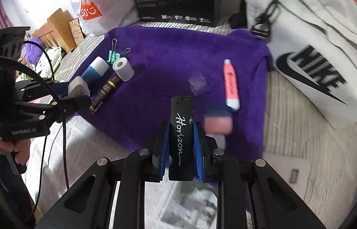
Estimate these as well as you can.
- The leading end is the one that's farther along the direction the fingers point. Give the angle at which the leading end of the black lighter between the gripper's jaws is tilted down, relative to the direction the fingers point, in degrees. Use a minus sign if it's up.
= -48
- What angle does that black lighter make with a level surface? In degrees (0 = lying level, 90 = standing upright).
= 4 degrees
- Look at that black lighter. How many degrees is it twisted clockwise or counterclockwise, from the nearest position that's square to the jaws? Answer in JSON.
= {"direction": "none", "degrees": 0}
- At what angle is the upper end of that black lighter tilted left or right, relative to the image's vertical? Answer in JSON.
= {"direction": "none", "degrees": 0}
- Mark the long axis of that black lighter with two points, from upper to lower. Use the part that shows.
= x=181, y=95 and x=181, y=181
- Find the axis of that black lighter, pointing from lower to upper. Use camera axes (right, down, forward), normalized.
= x=0.01, y=-0.96, z=0.29
